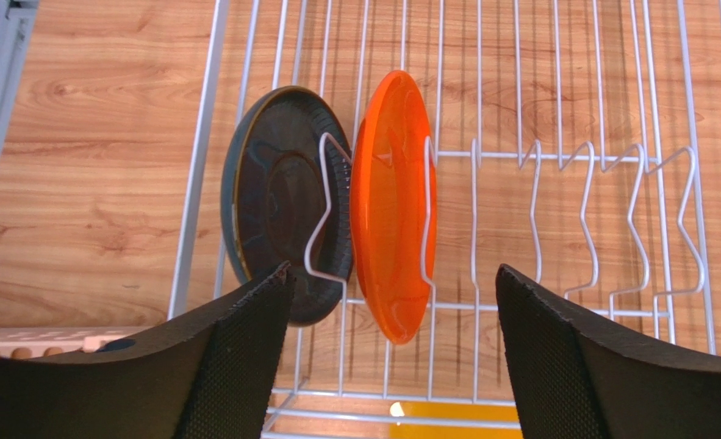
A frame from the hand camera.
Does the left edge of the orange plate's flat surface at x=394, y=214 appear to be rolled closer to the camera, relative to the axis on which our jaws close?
Yep
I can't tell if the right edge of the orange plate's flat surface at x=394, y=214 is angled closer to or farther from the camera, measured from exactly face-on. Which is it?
Farther
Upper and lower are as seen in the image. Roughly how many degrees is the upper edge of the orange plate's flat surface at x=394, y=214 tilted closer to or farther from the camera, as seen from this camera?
Farther by 3 degrees
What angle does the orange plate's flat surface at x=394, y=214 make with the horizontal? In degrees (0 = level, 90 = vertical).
74 degrees
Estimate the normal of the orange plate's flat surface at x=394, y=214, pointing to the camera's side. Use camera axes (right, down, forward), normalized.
(0.93, -0.01, -0.38)
